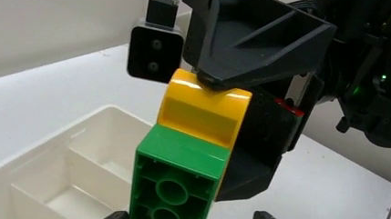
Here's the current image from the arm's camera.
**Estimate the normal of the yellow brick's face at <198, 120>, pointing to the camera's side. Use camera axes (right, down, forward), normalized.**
(-0.18, 0.32, -0.93)

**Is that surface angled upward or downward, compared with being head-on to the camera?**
down

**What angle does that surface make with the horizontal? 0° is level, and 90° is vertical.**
80°

